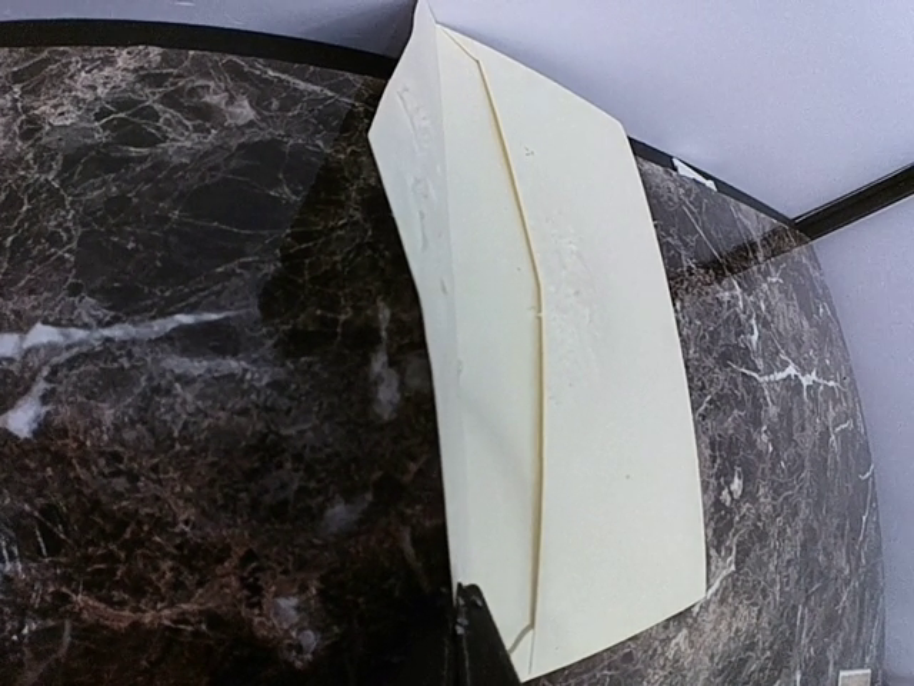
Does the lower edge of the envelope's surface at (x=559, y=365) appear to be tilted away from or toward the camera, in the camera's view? Toward
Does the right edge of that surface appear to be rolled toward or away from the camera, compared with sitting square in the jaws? Away
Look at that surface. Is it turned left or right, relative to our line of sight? Right
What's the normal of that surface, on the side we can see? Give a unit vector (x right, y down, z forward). x=0.56, y=-0.27, z=-0.78
